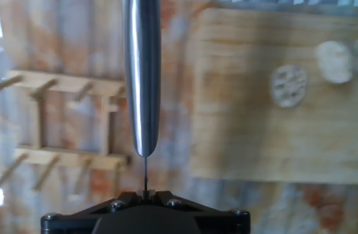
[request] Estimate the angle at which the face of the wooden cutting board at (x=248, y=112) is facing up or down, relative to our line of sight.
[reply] down by 18 degrees
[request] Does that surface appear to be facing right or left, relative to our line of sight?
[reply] right
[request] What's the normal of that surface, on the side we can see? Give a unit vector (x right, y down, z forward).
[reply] x=0.11, y=0.31, z=-0.94
